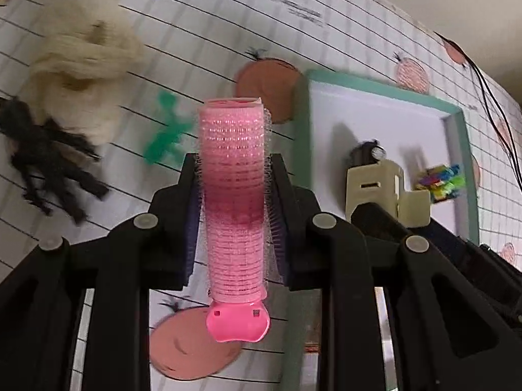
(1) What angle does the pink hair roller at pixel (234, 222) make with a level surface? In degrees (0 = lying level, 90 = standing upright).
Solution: 27°
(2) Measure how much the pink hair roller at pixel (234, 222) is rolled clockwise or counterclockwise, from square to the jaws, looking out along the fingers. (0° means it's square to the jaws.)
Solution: 3° CCW
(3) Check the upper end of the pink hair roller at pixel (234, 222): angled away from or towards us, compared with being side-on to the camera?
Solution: Towards
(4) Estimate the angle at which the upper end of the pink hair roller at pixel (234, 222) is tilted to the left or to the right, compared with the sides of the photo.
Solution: 3° left
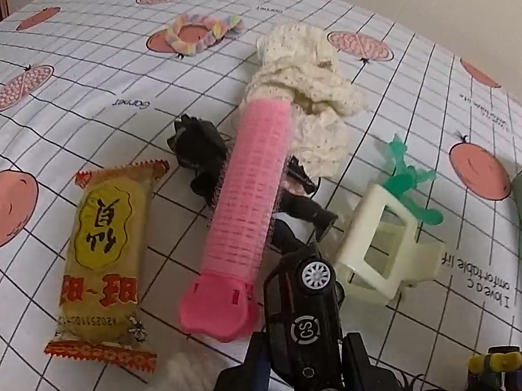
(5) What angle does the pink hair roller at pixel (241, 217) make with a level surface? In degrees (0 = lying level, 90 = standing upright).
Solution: 14°
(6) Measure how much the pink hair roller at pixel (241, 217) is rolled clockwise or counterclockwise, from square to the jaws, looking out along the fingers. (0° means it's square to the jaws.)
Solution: 12° CW
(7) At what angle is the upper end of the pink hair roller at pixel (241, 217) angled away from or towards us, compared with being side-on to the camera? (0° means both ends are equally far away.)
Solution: 19° away
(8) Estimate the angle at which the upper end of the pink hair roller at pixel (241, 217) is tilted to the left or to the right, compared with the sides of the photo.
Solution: 14° right
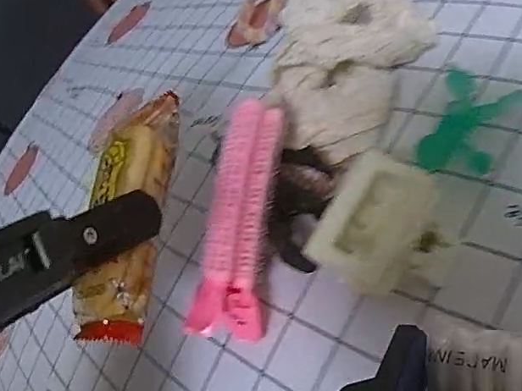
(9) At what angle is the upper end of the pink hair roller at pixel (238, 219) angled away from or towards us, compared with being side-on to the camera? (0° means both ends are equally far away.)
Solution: 8° away
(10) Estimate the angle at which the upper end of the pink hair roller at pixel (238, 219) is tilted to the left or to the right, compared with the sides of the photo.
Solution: 9° right
